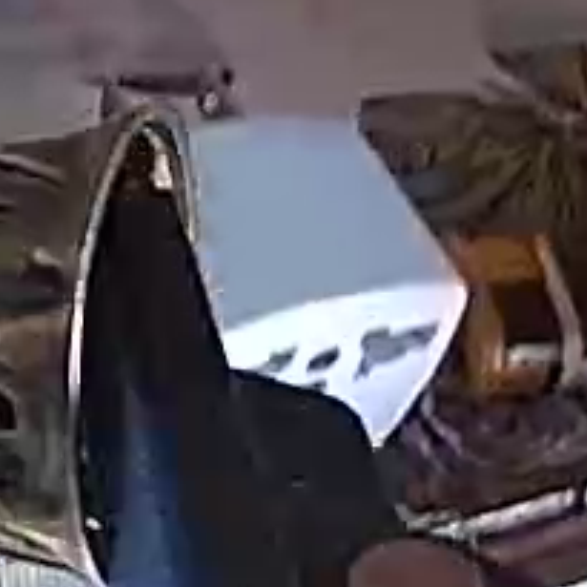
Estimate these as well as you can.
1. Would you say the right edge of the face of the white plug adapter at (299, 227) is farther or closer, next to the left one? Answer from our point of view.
Farther.
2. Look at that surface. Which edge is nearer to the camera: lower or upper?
Lower.
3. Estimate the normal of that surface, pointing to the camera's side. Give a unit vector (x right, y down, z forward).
(0.22, -0.67, -0.71)
